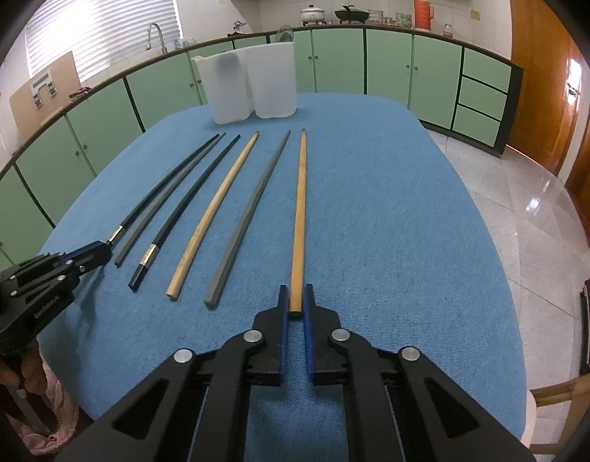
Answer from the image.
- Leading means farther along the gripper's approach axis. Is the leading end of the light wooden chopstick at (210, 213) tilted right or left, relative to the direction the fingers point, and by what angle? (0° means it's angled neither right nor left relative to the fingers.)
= Right by 9 degrees
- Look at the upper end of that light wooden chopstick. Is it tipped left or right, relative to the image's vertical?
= Right
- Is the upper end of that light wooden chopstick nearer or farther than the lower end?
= Farther
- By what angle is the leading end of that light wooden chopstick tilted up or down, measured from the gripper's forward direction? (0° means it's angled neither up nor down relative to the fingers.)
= Up by 34 degrees
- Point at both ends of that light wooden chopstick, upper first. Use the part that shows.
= (259, 131) and (170, 298)
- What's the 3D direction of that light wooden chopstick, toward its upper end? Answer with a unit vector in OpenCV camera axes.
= x=0.13, y=-0.74, z=0.66
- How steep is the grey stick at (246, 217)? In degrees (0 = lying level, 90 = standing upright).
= 0 degrees
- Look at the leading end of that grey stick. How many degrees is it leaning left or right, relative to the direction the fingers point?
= Right by 12 degrees
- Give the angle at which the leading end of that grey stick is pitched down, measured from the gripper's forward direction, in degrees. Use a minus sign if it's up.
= -34
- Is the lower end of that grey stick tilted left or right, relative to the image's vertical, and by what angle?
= Left by 25 degrees
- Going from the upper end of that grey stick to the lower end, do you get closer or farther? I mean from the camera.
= Closer
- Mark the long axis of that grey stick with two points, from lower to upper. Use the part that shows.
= (208, 306) and (290, 130)
